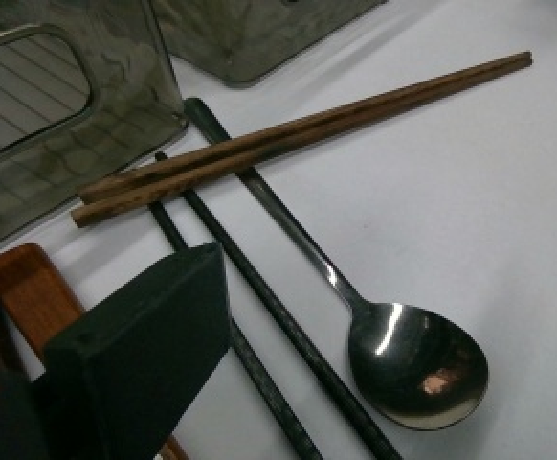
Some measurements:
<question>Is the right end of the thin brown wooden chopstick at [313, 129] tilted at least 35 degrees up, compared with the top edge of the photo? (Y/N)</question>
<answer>N</answer>
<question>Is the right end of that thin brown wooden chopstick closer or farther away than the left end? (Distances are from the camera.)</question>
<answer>Farther away</answer>
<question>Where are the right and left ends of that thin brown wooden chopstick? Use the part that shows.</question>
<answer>[531, 58] and [69, 211]</answer>
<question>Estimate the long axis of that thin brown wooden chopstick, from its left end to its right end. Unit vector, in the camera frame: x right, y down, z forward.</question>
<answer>(0.89, -0.40, 0.21)</answer>
